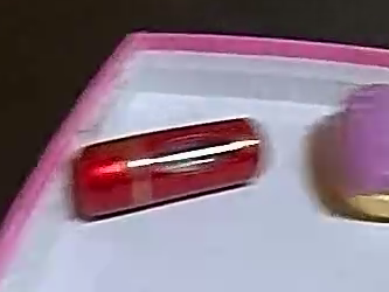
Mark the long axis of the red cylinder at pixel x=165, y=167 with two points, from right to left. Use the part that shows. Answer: x=265, y=147 and x=67, y=190
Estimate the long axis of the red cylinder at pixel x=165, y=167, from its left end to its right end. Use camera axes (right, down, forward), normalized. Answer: x=0.95, y=-0.17, z=0.25
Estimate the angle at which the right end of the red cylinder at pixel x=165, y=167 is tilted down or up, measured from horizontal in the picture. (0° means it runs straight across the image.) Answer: 12 degrees up
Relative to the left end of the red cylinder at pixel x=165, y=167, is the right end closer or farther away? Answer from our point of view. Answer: Farther away
